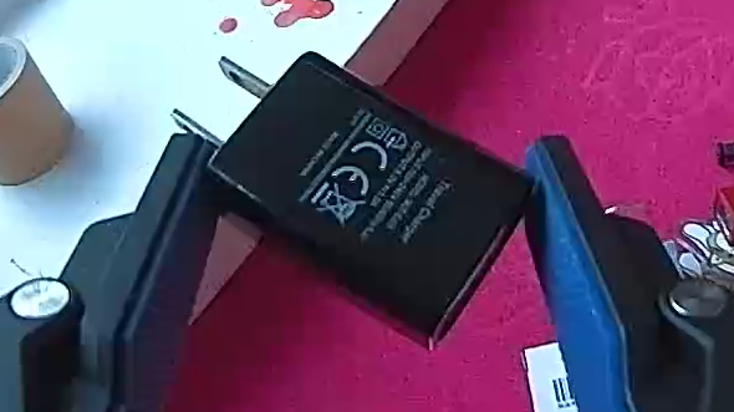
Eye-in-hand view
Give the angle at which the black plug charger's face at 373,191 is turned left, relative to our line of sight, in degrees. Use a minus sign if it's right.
0
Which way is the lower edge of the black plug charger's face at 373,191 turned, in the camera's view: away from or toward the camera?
toward
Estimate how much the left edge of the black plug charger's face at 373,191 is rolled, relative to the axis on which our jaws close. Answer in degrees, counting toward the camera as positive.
0
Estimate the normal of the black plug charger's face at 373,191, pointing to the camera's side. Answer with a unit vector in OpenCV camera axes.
[0.00, -0.26, -0.97]
